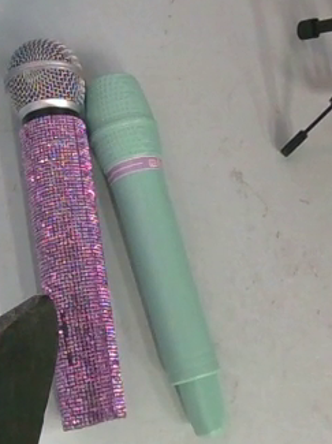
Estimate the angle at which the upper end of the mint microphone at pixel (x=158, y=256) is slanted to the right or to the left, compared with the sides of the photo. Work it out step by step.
Ends: upper (x=106, y=75); lower (x=211, y=435)
Result: to the left by 16°
